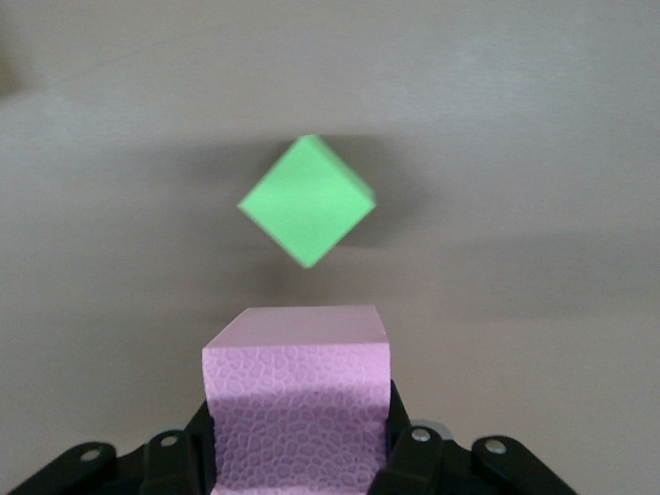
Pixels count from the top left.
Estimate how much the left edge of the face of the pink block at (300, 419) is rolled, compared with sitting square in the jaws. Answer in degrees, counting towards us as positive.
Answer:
0
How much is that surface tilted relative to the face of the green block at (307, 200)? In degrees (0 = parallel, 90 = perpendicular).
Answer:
18 deg
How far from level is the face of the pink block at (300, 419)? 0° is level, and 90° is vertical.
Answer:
18 deg
